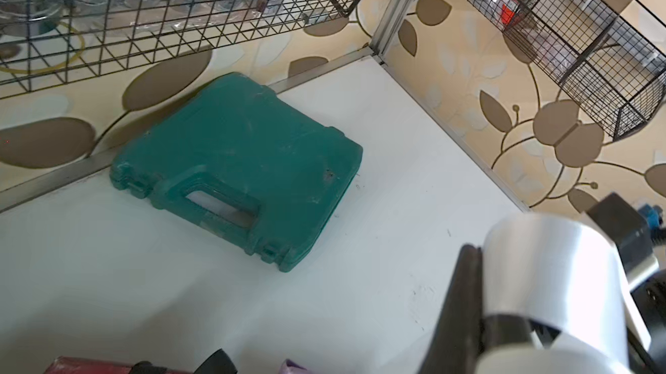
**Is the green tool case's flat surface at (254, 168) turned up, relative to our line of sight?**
Yes

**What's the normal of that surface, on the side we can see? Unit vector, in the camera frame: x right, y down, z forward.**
[0.24, -0.44, -0.86]

